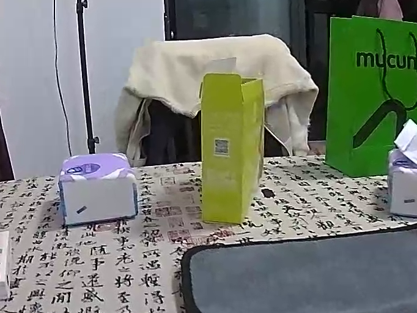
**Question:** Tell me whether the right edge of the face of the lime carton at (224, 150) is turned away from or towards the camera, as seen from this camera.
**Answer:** Towards the camera

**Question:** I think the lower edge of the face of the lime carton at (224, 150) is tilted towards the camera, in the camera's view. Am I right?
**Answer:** Nope

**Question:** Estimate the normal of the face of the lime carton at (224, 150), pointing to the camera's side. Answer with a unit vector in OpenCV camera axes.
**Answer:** [-0.25, 0.23, -0.94]

